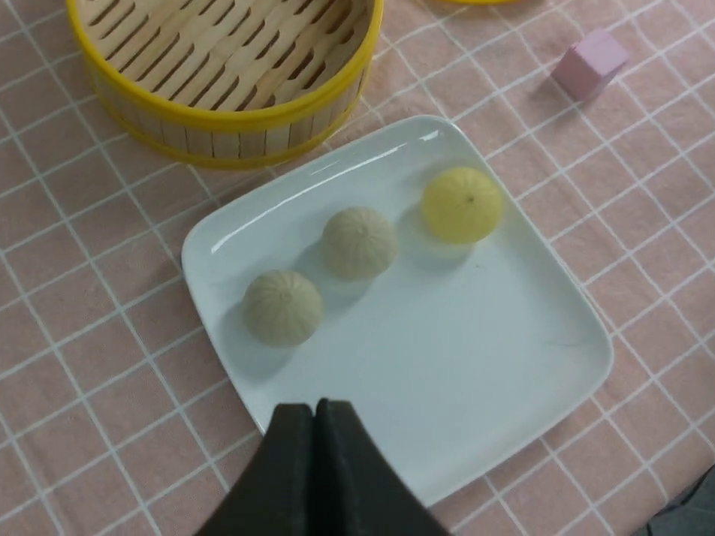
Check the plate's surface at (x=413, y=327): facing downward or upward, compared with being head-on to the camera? Up
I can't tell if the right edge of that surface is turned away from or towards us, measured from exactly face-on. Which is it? Away
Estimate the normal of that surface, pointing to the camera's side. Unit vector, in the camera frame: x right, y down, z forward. x=0.17, y=-0.34, z=-0.93
